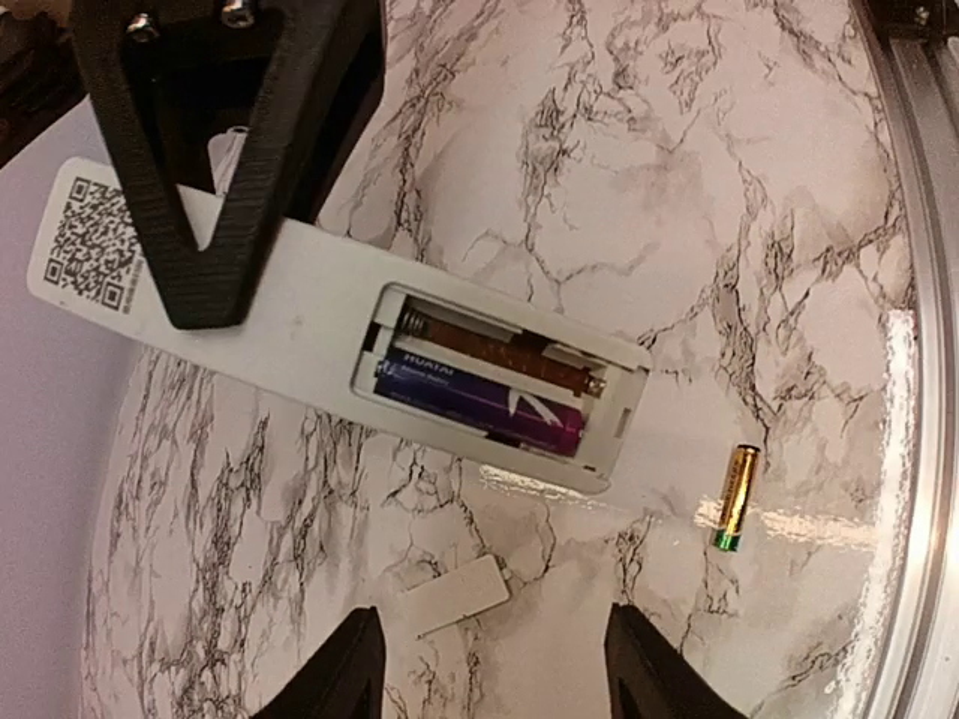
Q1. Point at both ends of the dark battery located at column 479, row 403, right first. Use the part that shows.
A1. column 580, row 438 and column 378, row 367

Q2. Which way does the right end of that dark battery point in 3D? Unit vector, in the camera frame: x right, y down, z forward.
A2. x=0.93, y=0.34, z=0.14

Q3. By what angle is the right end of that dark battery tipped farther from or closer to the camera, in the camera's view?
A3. farther by 10°

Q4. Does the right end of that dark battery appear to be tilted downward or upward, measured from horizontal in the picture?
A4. down

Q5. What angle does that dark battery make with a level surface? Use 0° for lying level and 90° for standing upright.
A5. 43°

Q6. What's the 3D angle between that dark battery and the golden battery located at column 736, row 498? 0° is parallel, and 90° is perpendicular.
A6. 90°

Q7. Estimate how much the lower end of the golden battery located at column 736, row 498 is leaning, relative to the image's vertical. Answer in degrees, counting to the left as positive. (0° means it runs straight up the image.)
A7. 13

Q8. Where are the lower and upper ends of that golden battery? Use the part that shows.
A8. column 723, row 550 and column 747, row 445

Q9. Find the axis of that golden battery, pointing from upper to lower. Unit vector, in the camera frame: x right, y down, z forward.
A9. x=-0.30, y=0.93, z=-0.24

